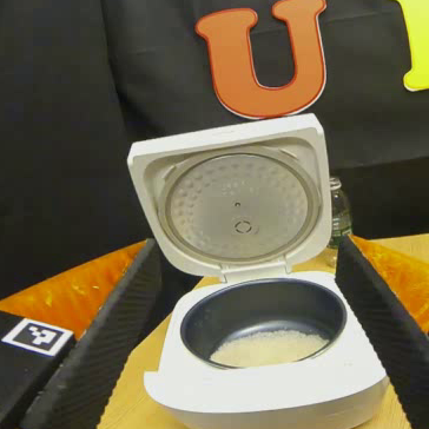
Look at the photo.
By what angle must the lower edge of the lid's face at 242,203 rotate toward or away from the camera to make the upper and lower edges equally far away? Turn it 40° toward the camera
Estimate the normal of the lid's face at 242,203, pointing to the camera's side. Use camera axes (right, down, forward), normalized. [-0.04, 0.66, -0.75]
